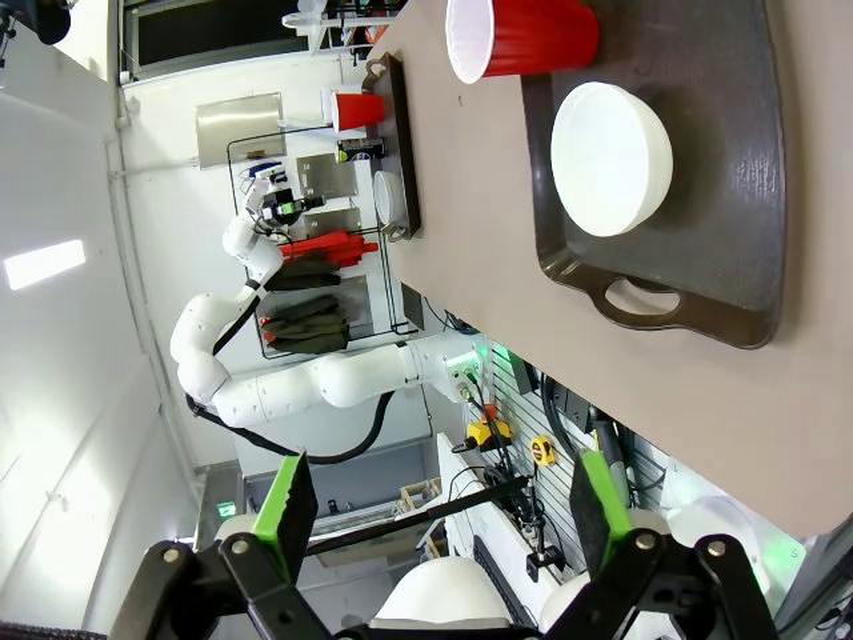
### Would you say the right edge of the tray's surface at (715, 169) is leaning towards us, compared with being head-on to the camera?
Yes.

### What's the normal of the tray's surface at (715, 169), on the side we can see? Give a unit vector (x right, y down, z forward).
(-0.94, 0.20, -0.28)

